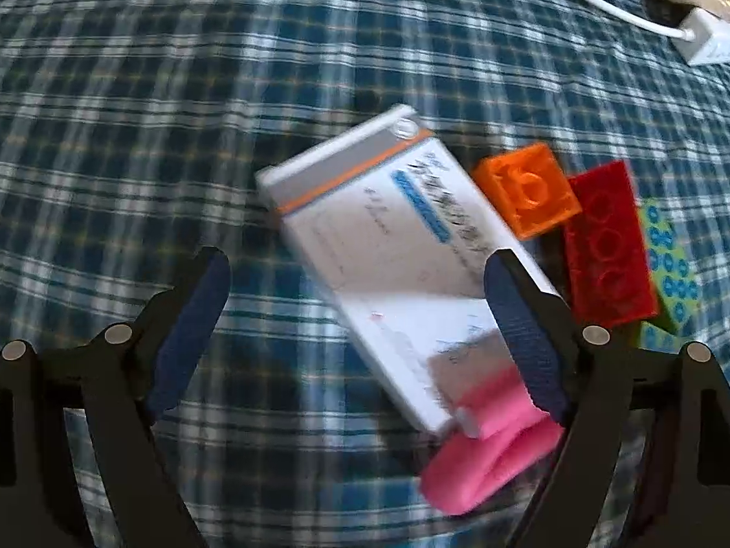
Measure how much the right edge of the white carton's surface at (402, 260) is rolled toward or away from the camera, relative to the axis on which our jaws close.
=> 6 degrees away from the camera
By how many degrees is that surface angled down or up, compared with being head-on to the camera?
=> 14 degrees up
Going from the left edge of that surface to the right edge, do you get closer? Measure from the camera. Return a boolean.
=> false
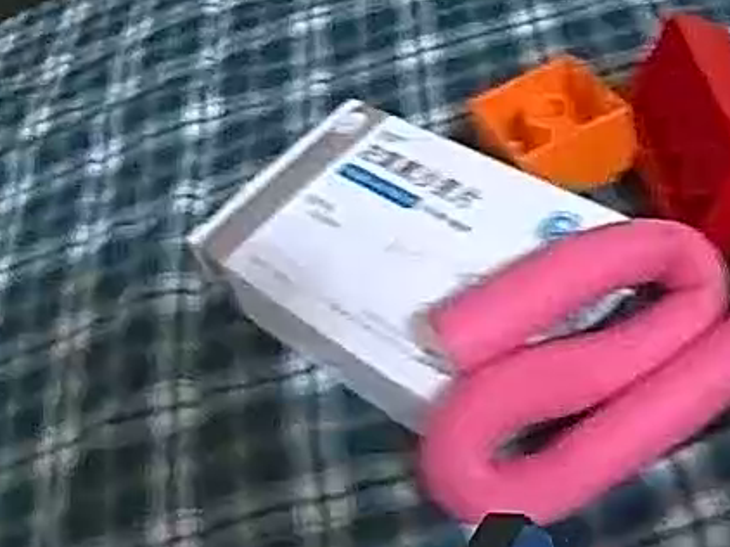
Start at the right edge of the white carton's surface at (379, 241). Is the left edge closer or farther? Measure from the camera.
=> farther
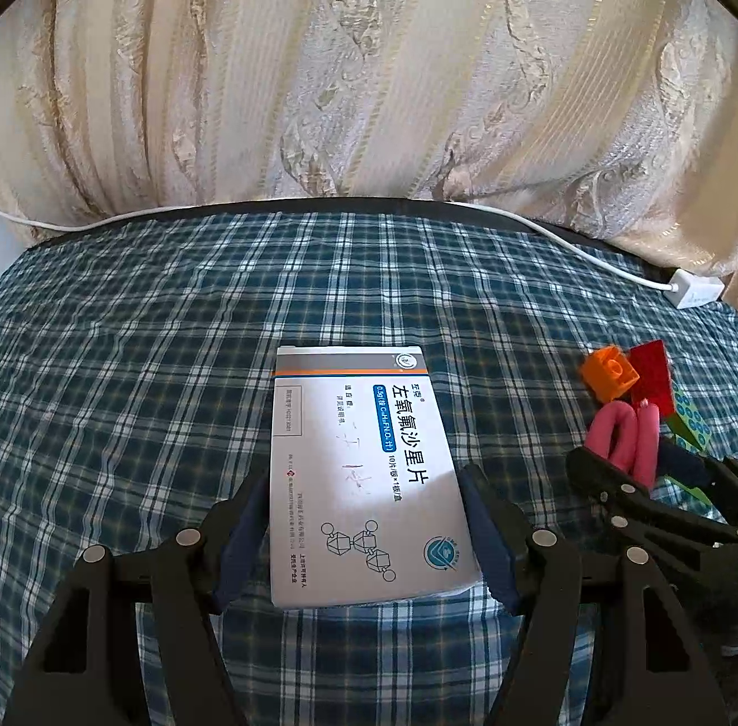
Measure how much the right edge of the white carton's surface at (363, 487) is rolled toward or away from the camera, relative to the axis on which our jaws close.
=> 6 degrees away from the camera
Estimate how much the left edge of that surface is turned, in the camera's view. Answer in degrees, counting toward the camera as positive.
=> 7
